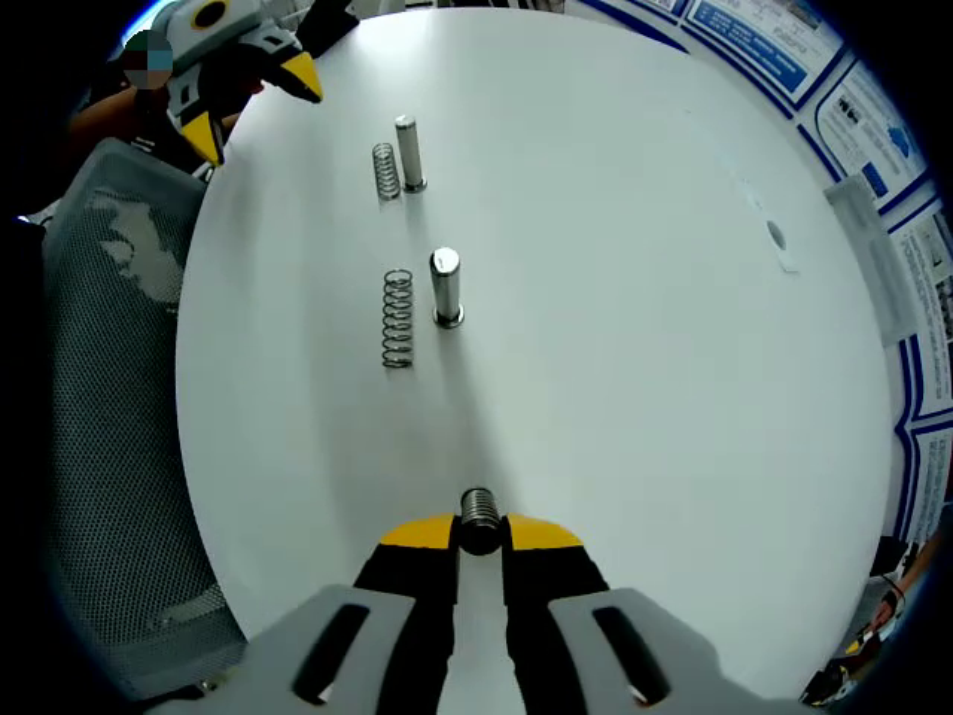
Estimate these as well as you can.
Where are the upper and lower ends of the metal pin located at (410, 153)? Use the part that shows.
(403, 114) and (416, 191)

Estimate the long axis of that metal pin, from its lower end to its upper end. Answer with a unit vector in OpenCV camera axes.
(0.04, -0.20, -0.98)

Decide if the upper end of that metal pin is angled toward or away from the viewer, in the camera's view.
toward the viewer

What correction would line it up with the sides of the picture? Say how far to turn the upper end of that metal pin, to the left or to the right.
turn it 10° to the right

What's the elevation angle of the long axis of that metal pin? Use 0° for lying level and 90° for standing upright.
88°

